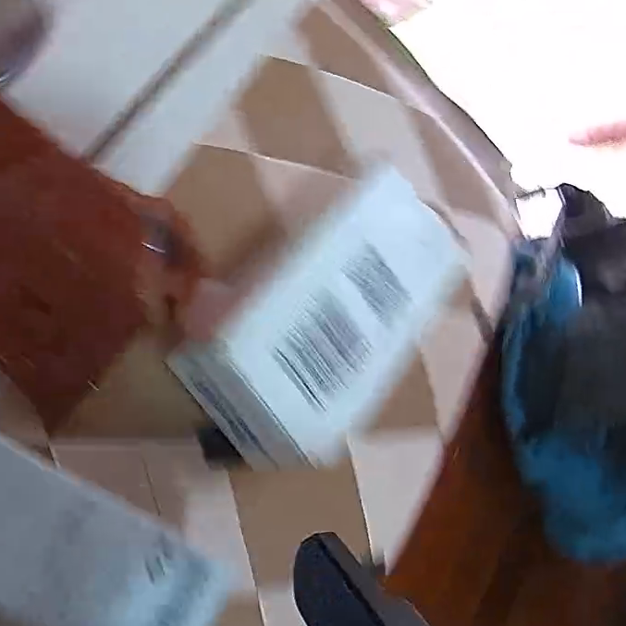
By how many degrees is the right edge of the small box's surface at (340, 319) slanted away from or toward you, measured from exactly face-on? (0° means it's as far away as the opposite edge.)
away by 42 deg

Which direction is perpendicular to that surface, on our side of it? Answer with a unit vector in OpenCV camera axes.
x=0.62, y=-0.13, z=-0.77

